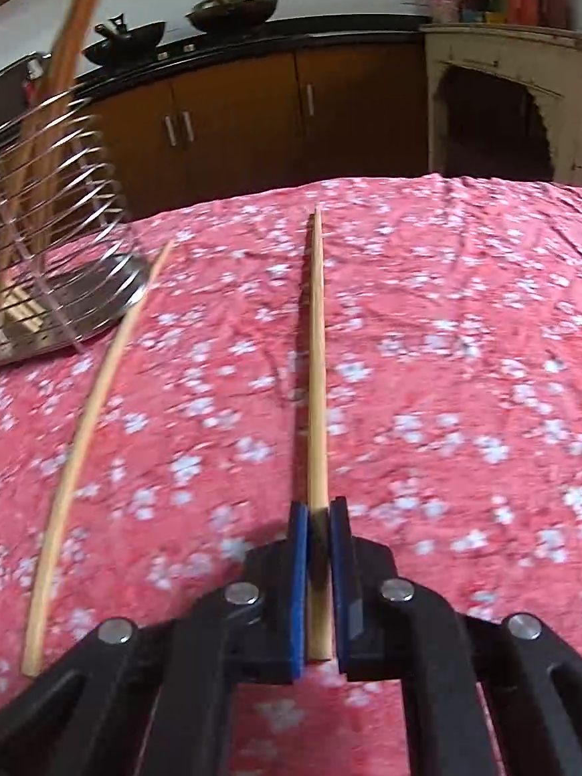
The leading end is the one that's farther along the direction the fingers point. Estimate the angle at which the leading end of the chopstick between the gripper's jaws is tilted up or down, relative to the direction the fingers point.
37° up.
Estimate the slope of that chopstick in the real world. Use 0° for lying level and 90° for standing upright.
0°.
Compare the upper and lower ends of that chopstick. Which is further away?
Upper.
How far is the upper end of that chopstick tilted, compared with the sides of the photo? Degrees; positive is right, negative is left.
0
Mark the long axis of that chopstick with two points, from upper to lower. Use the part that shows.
(316, 206) and (319, 660)
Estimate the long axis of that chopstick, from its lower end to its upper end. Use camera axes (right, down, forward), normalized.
x=0.04, y=-0.75, z=0.66
